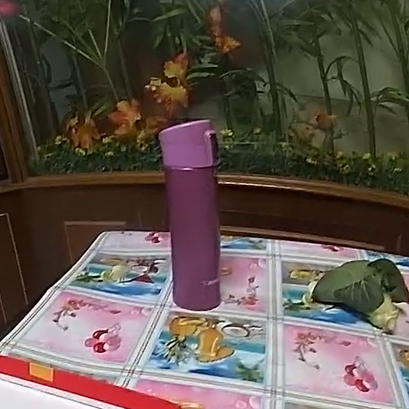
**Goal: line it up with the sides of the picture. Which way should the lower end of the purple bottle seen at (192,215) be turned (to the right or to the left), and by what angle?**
turn it left by 4°

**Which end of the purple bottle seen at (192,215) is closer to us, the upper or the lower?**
upper

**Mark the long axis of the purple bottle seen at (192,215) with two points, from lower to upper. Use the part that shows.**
(195,310) and (183,120)

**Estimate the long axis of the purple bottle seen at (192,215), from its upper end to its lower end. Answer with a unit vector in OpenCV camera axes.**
(0.02, 0.96, 0.26)

